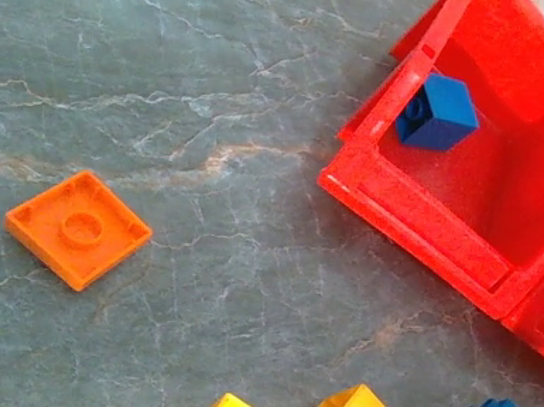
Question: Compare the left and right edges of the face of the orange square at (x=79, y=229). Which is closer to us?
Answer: The left edge

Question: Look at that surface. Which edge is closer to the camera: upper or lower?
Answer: The lower edge

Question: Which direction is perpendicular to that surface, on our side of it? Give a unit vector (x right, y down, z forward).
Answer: (0.41, -0.37, -0.83)

